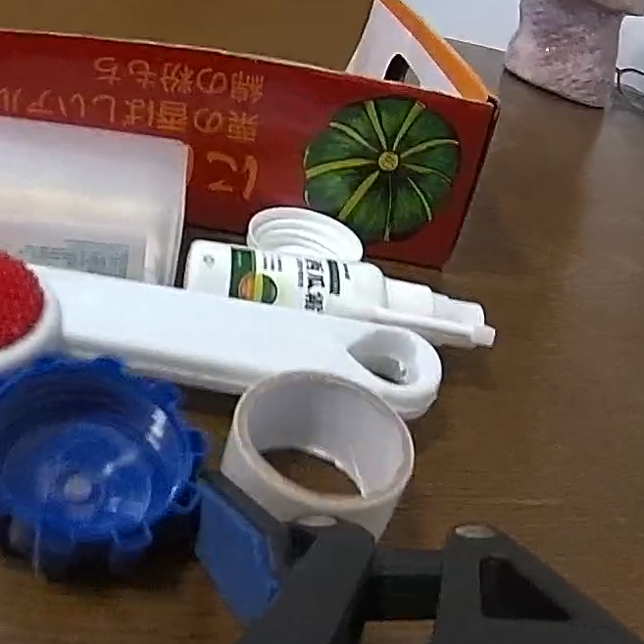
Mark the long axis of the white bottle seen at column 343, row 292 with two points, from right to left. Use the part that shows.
column 496, row 328 and column 187, row 259
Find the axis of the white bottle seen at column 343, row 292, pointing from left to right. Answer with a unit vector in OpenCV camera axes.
(0.95, 0.20, 0.23)
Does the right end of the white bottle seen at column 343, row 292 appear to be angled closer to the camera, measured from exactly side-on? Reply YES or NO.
NO
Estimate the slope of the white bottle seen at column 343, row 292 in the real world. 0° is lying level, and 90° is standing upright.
3°
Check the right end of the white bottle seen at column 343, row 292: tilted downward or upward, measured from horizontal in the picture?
Down
